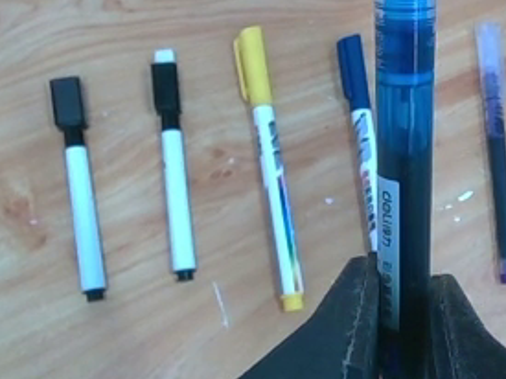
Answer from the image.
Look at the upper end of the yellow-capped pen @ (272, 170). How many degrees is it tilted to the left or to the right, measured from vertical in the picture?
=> To the left by 10°.
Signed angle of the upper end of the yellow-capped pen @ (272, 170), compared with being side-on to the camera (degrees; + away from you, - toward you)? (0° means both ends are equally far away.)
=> 16
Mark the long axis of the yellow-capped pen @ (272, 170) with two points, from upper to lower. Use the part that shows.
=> (246, 27) and (298, 309)
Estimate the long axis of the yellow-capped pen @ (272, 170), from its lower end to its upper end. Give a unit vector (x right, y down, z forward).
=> x=-0.17, y=-0.95, z=0.25
